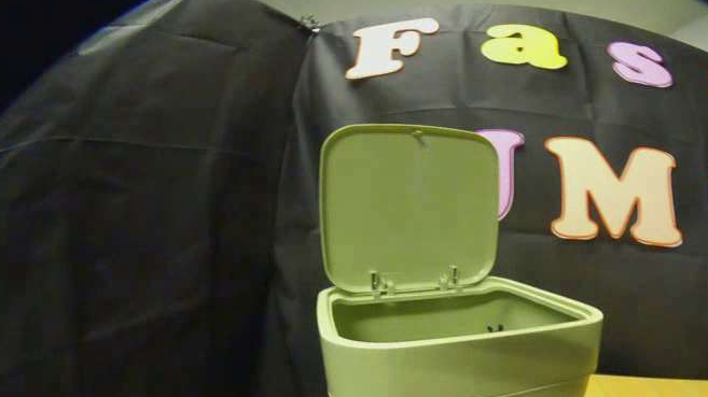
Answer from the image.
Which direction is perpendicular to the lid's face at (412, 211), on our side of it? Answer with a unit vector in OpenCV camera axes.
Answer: x=0.08, y=-0.07, z=-0.99
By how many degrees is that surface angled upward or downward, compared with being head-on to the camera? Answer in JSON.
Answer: {"direction": "up", "degrees": 1}
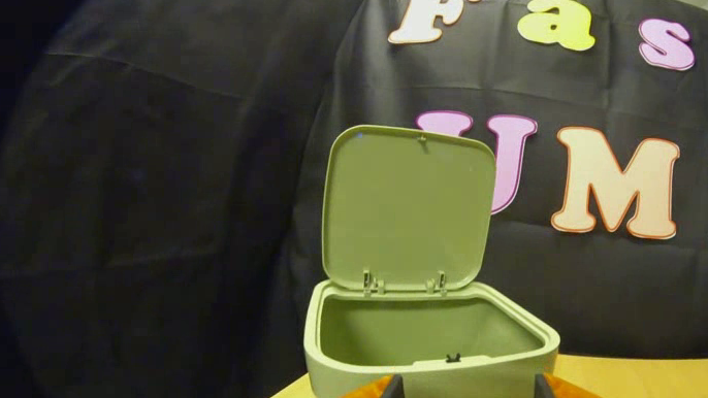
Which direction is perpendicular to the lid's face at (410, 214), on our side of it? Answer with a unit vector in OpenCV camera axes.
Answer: x=0.00, y=0.11, z=-0.99
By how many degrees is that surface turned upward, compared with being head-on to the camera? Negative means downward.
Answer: -10
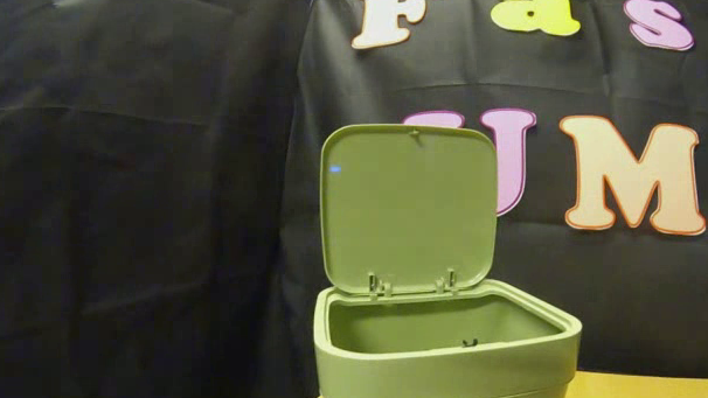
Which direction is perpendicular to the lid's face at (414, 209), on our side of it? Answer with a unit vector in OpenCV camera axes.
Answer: x=0.04, y=0.03, z=-1.00
